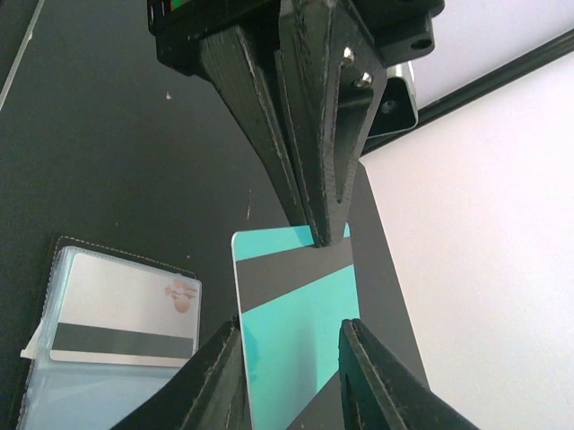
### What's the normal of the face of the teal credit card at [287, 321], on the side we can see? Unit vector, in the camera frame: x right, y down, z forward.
(0.86, -0.17, -0.49)

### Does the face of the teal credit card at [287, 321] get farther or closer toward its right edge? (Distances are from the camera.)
Farther

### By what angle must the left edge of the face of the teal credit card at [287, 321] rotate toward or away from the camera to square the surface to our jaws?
Turn it 60 deg away from the camera

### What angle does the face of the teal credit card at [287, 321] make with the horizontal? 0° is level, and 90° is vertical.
13 deg

